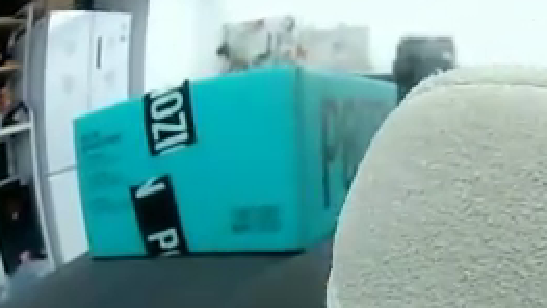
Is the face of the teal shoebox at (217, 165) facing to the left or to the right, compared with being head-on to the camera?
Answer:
left
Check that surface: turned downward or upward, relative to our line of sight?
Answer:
down
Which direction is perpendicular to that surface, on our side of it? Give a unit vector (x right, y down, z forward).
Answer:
x=-0.42, y=0.13, z=-0.90
